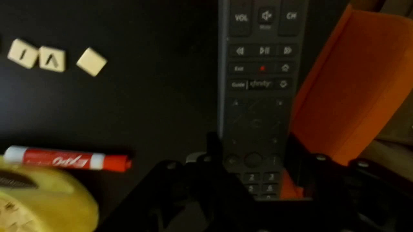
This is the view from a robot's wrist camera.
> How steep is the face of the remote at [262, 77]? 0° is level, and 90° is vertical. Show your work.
Normal (right, down, forward): x=0.03, y=0.35, z=-0.93
Up: x=0.11, y=0.50, z=-0.86
Result: 11°.
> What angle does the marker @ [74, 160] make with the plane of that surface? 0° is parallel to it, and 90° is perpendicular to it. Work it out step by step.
Ends: right [131, 165]; left [4, 153]
Axis, left to right (right, down, forward): x=0.97, y=0.14, z=0.21
Other normal: x=0.03, y=0.35, z=-0.93
Result: 7°.
